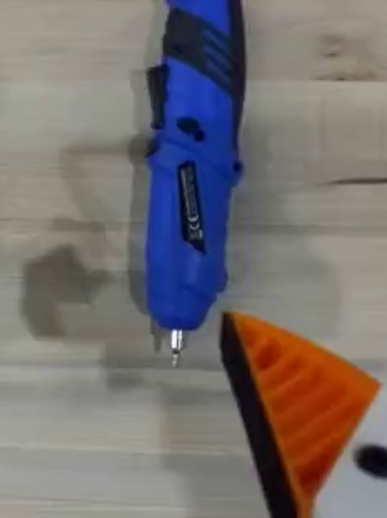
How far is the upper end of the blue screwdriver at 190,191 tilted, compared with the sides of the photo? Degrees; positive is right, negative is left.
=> 5
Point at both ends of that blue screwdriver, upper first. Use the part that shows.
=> 208,0 and 174,364
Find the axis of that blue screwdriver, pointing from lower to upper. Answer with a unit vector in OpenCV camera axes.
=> x=0.09, y=-1.00, z=-0.04
